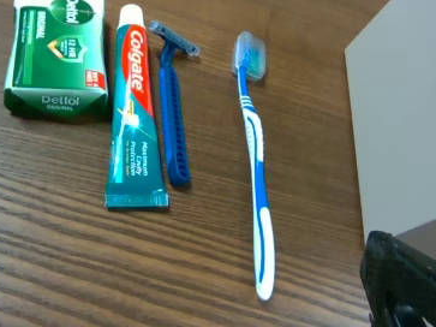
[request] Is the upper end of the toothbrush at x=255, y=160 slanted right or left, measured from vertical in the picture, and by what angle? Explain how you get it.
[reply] Ends: upper x=242, y=32; lower x=269, y=300
Result: Left by 6 degrees
